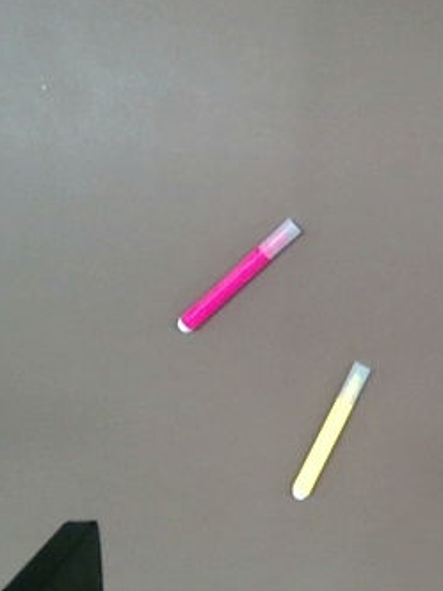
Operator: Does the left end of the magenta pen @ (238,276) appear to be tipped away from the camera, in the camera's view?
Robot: yes
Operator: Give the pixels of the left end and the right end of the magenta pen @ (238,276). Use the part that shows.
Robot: (180,330) and (296,224)
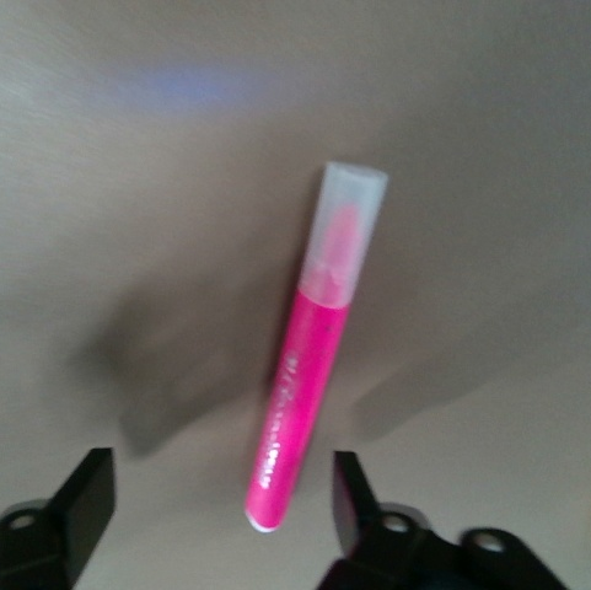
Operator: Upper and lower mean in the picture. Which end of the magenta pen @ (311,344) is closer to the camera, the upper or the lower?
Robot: upper
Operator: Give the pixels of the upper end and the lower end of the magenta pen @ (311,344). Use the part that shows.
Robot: (359,166) and (260,530)
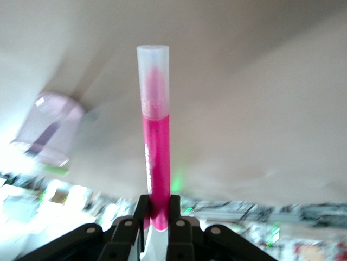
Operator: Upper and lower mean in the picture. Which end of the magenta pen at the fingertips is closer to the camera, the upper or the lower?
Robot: upper
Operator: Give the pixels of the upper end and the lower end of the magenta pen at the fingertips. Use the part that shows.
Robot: (152,45) and (160,230)
